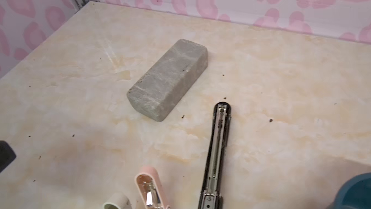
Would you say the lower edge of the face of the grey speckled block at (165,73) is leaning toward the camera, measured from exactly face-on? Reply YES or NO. YES
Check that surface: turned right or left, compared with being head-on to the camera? Left
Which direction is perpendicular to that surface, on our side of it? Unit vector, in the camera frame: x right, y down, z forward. (-0.18, -0.68, -0.71)
